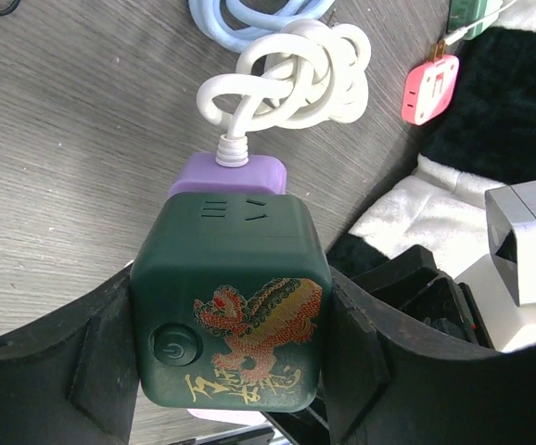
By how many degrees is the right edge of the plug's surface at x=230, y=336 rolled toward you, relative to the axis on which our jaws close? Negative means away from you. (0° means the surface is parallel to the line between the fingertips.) 0
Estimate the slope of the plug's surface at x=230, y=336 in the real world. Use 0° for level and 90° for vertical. 40°.
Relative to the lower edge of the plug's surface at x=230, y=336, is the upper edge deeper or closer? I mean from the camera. Closer.
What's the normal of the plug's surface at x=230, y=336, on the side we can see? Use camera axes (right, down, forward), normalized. (0.08, 0.30, -0.95)
